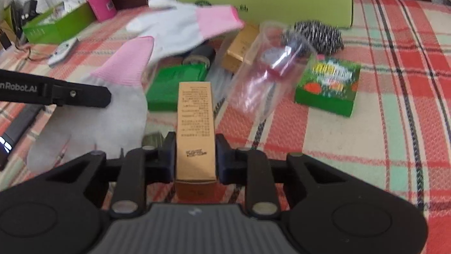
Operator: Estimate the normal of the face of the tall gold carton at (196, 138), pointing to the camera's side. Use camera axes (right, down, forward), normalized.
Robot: (0.05, -0.59, -0.81)
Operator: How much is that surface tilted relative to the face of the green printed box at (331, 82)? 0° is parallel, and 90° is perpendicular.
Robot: 14°.
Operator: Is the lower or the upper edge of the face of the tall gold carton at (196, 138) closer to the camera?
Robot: Lower.
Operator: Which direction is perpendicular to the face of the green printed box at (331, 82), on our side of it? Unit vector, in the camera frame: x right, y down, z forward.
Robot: (-0.18, -0.62, -0.76)
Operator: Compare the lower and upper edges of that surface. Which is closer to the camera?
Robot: Lower.
